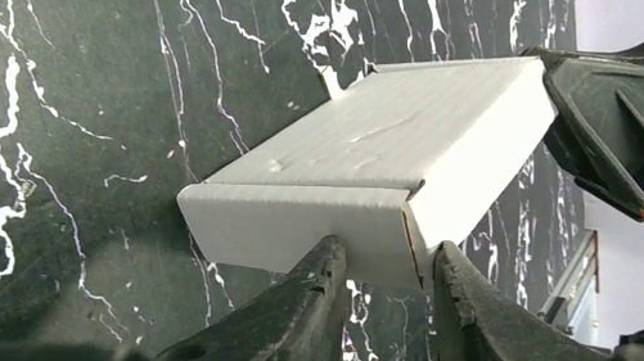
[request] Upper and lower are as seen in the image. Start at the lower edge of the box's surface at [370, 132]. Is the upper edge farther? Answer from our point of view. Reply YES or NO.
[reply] YES
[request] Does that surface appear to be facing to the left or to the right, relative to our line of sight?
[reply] left
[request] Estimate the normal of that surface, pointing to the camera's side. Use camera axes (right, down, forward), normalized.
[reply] (-0.26, -0.89, -0.38)
